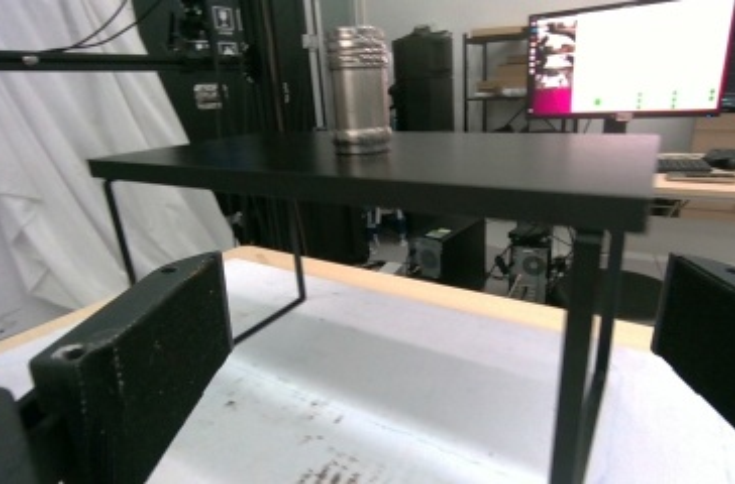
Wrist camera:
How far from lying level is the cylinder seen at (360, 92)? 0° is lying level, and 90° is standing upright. 88 degrees
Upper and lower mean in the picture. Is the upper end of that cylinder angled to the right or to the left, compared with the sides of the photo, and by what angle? To the left by 3 degrees
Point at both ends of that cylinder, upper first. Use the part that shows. (356, 26) and (363, 153)
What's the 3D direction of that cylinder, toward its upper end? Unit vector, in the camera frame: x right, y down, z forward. [-0.05, -0.95, -0.30]
